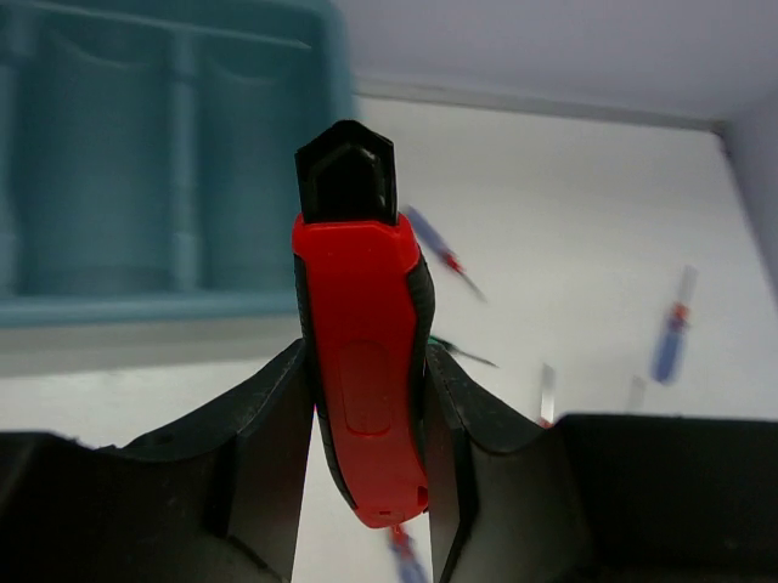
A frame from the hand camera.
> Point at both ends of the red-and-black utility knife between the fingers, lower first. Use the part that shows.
380,527 and 349,120
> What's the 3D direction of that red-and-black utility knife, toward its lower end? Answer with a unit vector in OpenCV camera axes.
[0.03, 0.83, 0.55]
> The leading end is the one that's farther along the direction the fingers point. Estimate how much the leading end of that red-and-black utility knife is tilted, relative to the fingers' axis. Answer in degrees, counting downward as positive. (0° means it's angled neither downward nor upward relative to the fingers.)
-74
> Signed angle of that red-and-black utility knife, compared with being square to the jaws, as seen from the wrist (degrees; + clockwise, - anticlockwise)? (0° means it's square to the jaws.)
-2
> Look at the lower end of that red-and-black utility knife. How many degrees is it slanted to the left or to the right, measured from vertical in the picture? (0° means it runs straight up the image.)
4 degrees right
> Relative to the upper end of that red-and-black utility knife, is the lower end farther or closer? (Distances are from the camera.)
farther
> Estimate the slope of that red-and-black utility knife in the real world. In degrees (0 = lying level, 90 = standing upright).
47 degrees
